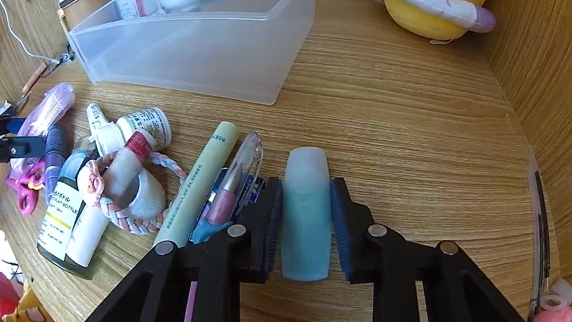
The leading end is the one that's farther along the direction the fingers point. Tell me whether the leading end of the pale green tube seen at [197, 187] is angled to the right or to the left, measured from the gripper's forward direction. Right.
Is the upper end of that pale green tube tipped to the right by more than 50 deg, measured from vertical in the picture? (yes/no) No.
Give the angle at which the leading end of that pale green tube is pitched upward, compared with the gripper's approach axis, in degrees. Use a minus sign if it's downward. 32
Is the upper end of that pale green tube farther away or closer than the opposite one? Farther away.
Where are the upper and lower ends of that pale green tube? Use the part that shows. [233, 124] and [165, 251]
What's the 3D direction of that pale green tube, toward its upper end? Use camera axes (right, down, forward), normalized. [0.30, -0.79, 0.53]
